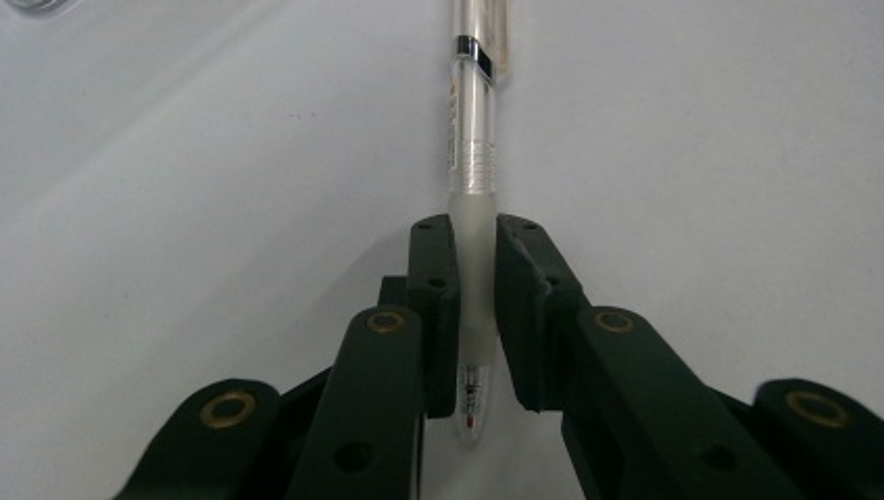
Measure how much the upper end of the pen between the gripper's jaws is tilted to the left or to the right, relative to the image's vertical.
1° to the left
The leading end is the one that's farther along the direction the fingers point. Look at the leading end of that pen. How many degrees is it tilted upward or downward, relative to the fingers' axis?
68° upward
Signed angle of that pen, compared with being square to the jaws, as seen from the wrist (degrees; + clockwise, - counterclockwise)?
-1
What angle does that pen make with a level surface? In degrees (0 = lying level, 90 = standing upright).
6°
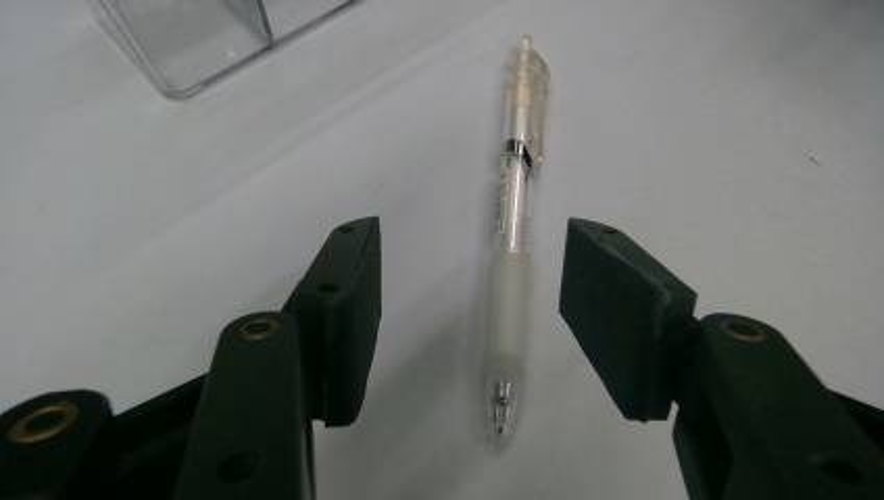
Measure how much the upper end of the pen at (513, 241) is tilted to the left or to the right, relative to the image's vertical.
5° to the right
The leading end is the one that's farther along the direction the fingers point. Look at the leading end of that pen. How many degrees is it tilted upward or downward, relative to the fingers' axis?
51° upward
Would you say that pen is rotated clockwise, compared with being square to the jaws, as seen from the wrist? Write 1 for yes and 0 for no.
1
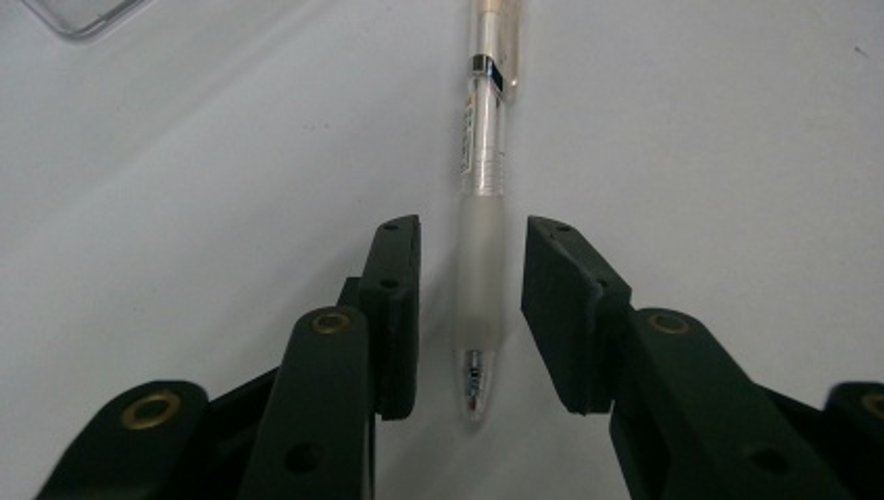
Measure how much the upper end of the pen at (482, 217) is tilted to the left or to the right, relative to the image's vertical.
3° to the right
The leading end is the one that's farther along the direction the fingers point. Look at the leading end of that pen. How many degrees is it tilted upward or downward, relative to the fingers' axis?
59° upward
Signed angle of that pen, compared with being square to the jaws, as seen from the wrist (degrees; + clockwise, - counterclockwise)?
5
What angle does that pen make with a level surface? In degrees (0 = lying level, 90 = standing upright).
1°
